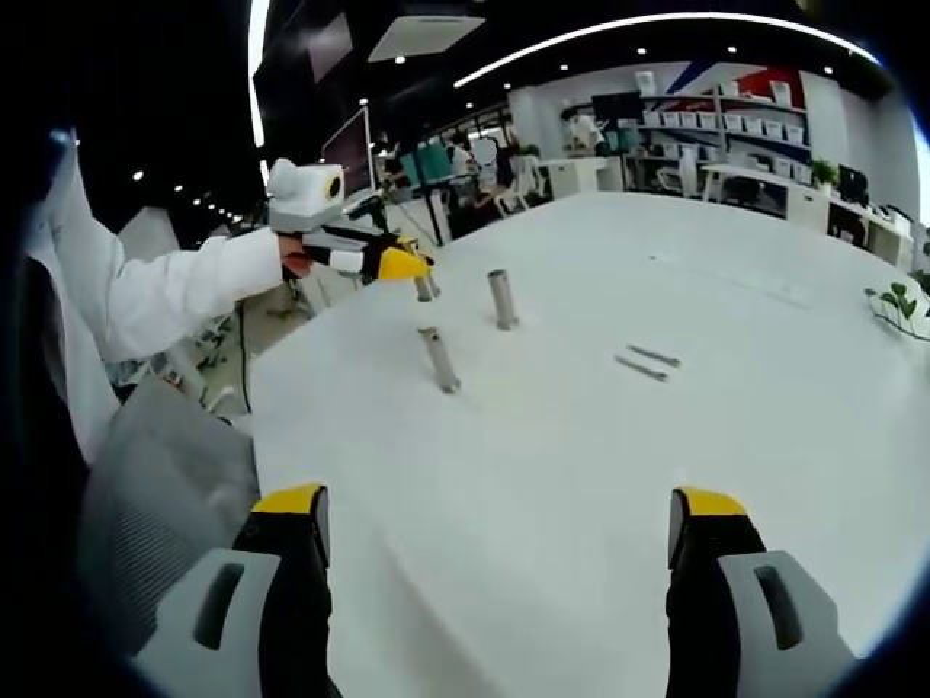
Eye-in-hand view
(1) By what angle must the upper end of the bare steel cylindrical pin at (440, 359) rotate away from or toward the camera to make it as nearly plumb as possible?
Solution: Turn it 2 deg away from the camera
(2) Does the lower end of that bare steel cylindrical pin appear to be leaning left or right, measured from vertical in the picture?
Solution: Right
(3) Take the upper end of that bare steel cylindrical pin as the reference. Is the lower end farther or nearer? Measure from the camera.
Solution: Farther
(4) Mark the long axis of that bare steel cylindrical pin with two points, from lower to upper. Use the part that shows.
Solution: (452, 392) and (428, 326)
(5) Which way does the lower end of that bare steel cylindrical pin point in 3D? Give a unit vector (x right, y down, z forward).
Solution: x=0.24, y=0.78, z=0.57
